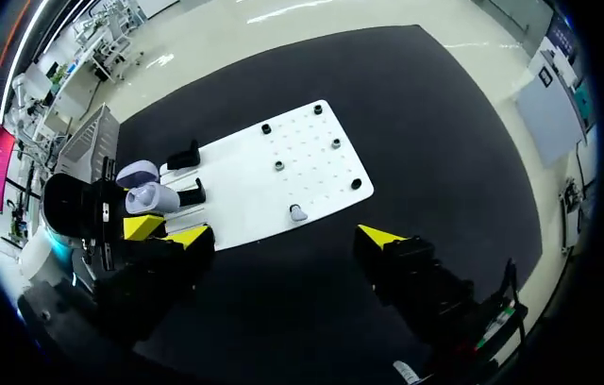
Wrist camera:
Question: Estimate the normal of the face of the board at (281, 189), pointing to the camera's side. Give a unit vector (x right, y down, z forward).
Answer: [-0.08, -0.25, -0.97]

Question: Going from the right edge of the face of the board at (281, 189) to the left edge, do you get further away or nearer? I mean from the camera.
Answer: further away

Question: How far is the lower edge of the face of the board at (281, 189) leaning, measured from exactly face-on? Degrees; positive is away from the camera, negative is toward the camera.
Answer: -15

